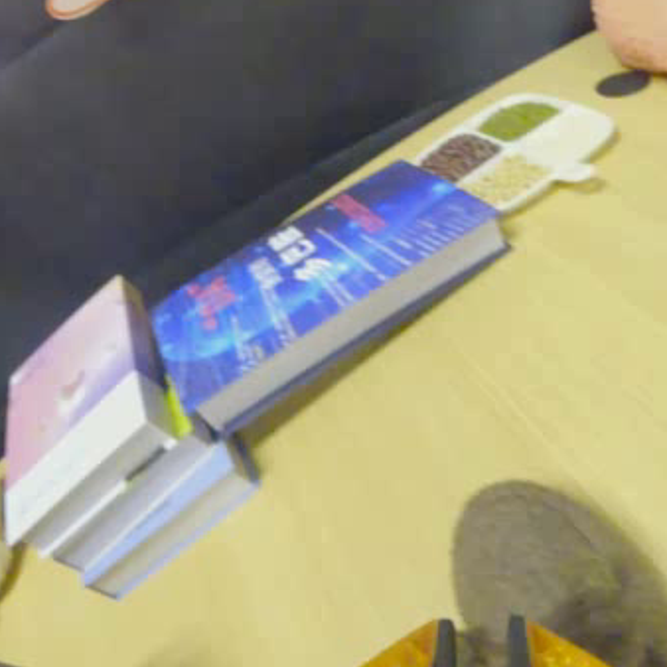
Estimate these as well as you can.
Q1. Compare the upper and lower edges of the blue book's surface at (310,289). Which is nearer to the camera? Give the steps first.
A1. Normal (right, down, forward): [-0.42, -0.70, -0.59]
Result: Lower

